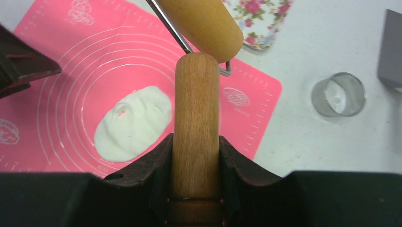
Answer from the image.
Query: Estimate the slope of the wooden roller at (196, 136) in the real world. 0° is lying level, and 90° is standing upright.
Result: 15°.
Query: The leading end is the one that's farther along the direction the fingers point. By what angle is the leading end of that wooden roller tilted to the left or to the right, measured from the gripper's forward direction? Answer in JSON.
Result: {"direction": "right", "degrees": 1}
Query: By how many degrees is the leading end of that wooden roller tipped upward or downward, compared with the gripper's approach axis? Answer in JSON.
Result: {"direction": "up", "degrees": 19}
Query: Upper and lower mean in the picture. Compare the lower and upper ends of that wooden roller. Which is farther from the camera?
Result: The upper end.
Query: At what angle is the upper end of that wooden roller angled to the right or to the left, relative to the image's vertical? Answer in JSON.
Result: {"direction": "right", "degrees": 1}
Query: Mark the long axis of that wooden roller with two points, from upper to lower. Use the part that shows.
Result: (197, 53) and (194, 226)
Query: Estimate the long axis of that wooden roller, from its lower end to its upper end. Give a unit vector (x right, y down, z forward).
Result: x=0.01, y=-0.93, z=0.36
